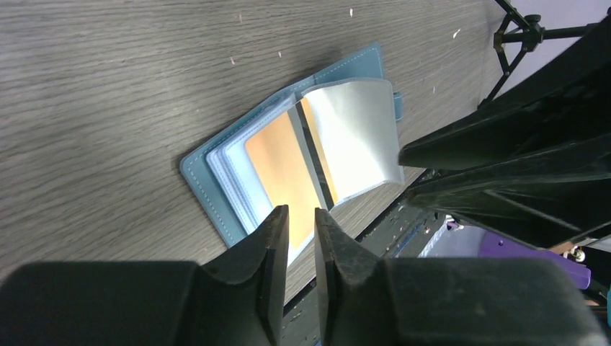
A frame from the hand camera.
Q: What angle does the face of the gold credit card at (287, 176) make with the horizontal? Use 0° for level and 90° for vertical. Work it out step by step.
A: Normal (right, down, forward): [0.73, 0.18, -0.67]
Up: [0.74, 0.17, -0.65]
Result: 1 degree
